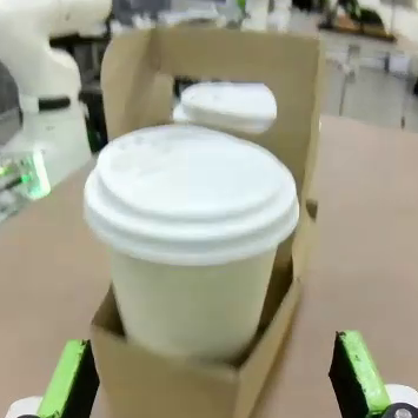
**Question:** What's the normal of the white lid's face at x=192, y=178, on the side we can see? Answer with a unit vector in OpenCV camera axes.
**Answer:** [0.06, -0.78, -0.63]

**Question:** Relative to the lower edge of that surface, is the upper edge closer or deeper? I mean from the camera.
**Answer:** Deeper

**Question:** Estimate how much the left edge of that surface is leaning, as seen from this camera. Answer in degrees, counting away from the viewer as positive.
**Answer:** -4

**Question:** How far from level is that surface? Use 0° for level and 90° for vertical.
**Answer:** 9°

